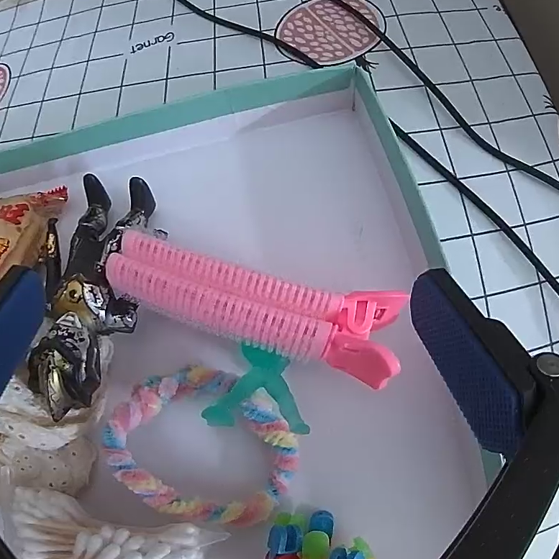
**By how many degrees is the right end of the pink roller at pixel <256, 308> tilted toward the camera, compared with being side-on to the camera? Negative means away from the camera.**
9

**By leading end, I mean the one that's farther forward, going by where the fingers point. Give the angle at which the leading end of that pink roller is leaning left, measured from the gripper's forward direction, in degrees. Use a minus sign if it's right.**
69

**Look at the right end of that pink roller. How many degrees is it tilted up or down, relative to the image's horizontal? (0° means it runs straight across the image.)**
down by 17 degrees

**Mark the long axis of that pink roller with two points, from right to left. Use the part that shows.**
<406, 348> and <109, 255>

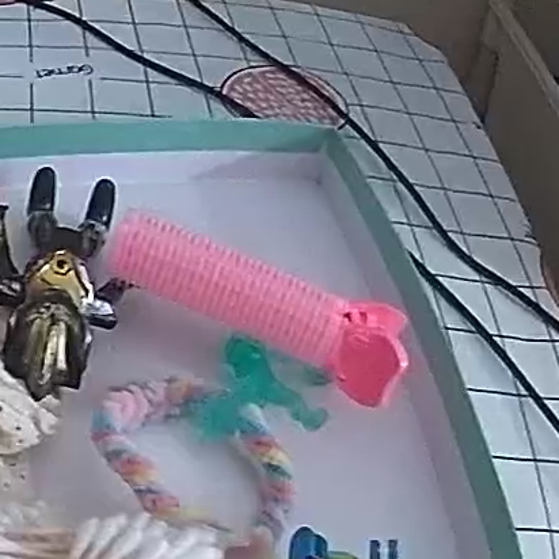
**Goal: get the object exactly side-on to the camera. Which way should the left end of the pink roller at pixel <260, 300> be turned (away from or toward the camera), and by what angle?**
turn it away from the camera by 4 degrees

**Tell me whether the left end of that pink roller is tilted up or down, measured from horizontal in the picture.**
up

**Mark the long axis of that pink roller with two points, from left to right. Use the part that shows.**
<111, 237> and <405, 371>

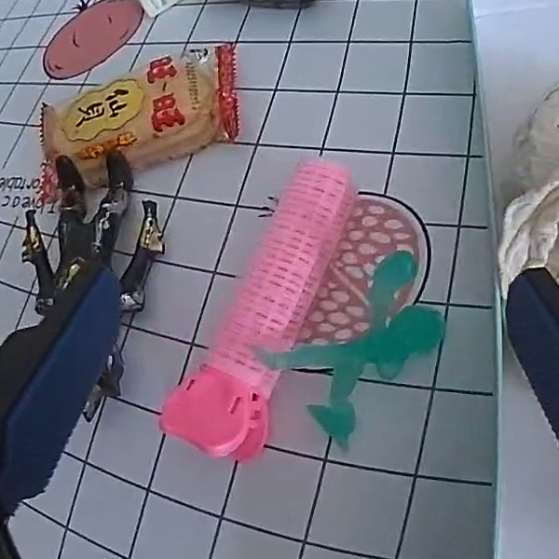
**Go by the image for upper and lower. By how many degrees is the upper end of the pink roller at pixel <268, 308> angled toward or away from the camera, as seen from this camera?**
away by 12 degrees

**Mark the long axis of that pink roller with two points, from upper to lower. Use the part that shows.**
<335, 163> and <199, 450>

